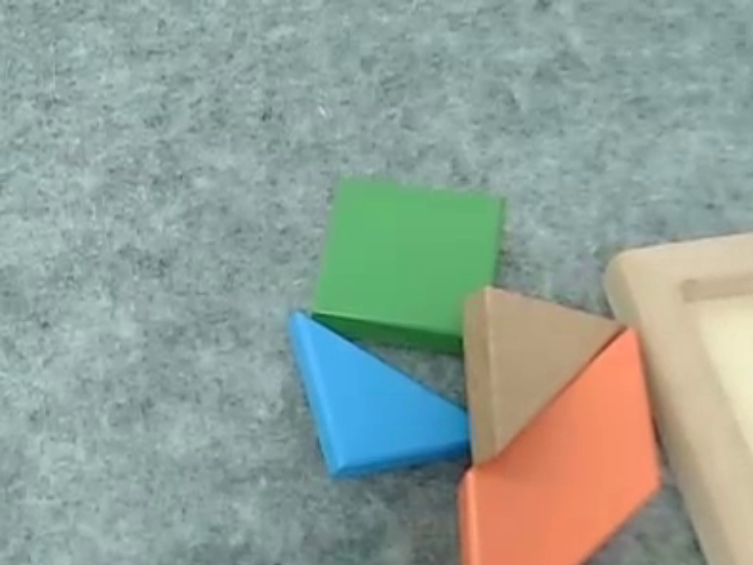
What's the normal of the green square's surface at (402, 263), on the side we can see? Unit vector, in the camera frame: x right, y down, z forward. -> (0.16, -0.49, -0.85)
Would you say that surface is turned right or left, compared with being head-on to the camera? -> right
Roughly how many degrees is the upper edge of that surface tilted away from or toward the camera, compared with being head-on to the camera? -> 31° away
